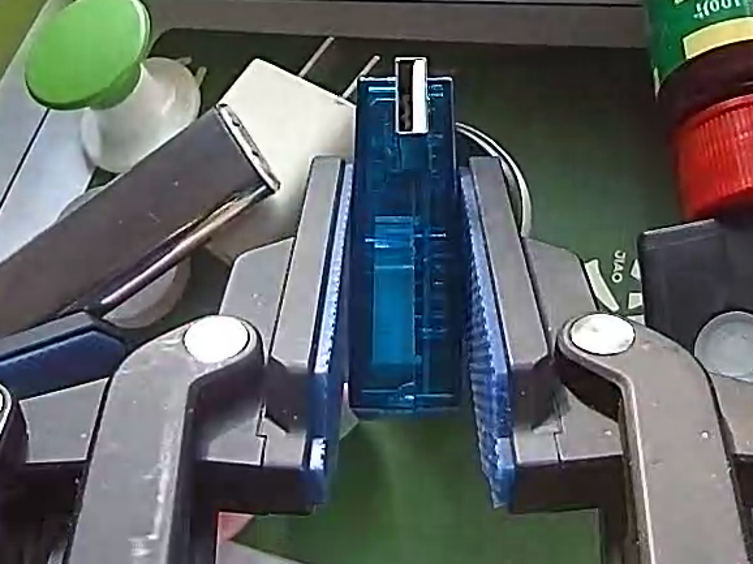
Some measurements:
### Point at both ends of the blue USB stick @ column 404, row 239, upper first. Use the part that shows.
column 405, row 57 and column 402, row 418

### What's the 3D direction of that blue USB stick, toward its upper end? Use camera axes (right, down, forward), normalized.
[0.02, -0.99, 0.16]

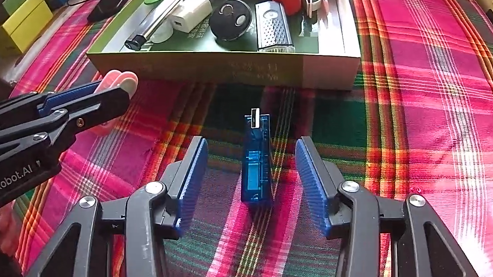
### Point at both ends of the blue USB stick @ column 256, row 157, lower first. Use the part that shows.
column 254, row 207 and column 258, row 108

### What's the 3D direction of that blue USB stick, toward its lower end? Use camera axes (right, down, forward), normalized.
[-0.05, 0.91, -0.42]

